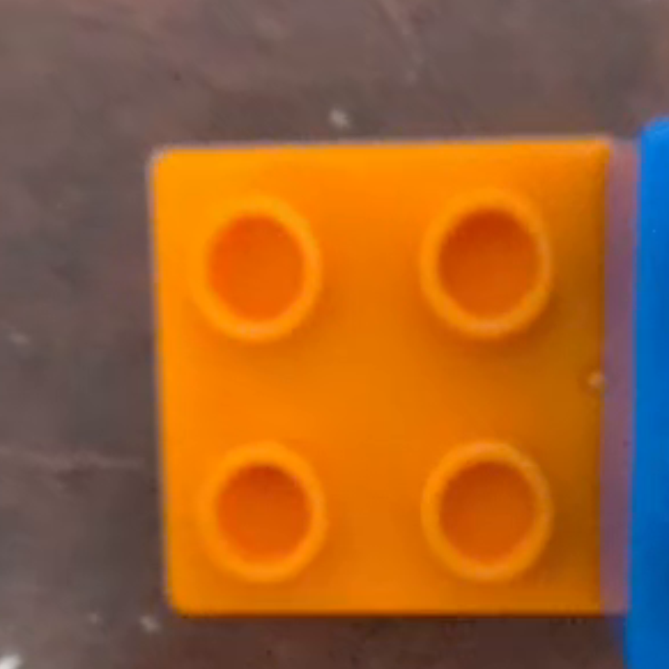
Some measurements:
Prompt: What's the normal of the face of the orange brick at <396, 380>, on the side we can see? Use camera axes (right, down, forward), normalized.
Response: x=-0.08, y=0.05, z=-1.00

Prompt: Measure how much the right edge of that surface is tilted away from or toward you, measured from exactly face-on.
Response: toward by 2 deg

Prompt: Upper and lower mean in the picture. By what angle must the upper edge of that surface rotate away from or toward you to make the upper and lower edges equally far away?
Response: turn it away from me by 5 deg

